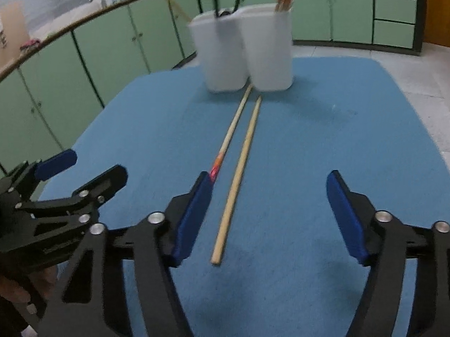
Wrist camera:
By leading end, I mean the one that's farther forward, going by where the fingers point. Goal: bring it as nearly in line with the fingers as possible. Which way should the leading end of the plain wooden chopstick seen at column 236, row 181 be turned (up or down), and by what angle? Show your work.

Ends: upper column 260, row 96; lower column 214, row 265
Axis, lower to upper (right, down, forward): x=0.26, y=-0.77, z=0.58
Fingers: x=0.19, y=-0.47, z=0.86
Result: turn it down by 23 degrees

